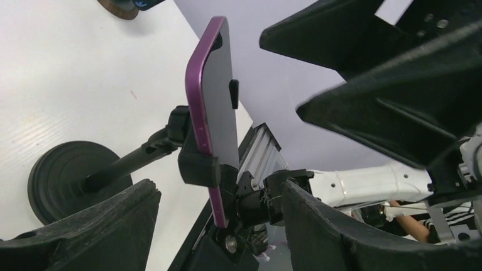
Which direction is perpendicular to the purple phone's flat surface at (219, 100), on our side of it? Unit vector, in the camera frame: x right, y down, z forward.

(0.99, 0.07, -0.14)

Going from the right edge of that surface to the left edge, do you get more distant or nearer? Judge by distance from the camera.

Nearer.

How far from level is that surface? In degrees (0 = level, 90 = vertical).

35 degrees.

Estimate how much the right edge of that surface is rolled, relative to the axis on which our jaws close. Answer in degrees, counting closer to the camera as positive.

-79

